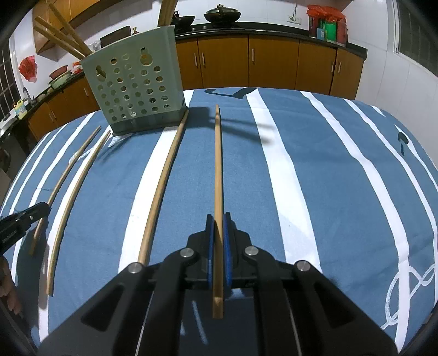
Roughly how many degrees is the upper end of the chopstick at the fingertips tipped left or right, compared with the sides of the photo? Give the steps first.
Ends: upper x=217, y=104; lower x=219, y=318
Result: 0°

